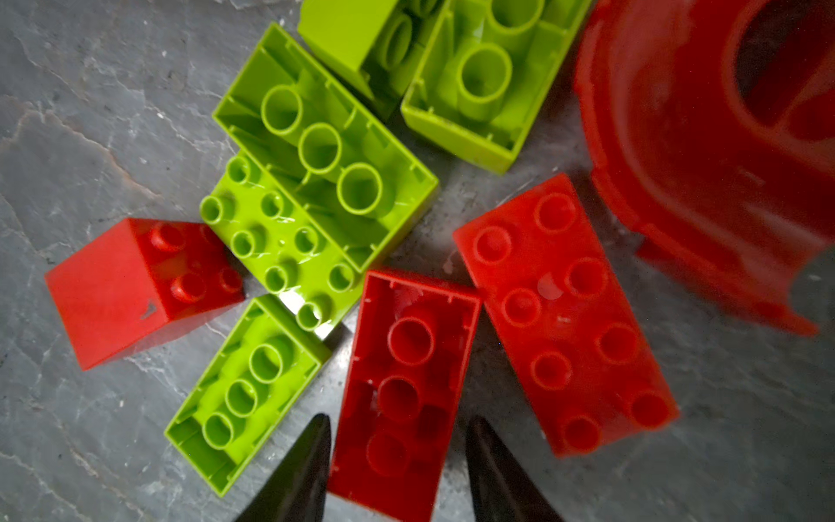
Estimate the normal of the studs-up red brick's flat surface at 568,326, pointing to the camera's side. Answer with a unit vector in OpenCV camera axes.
x=-0.12, y=0.05, z=-0.99
